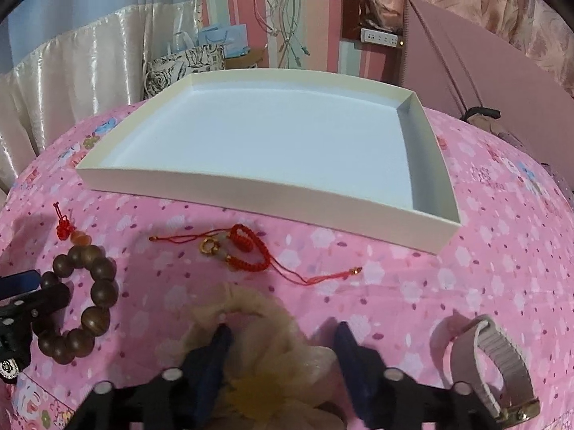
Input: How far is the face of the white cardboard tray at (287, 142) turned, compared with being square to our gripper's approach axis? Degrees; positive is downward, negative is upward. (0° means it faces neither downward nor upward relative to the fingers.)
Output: -44
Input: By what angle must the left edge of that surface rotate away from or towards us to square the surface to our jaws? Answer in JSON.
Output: {"turn": "towards", "degrees": 2}
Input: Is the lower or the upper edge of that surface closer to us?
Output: lower
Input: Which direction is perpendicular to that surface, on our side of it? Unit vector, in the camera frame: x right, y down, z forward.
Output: x=-0.02, y=-0.65, z=-0.76
